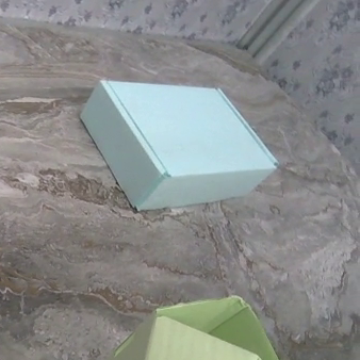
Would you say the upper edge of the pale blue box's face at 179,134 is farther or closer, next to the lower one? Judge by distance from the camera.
Farther.
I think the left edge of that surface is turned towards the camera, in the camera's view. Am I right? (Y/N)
Y
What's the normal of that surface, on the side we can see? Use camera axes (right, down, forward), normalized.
[0.59, -0.61, -0.52]
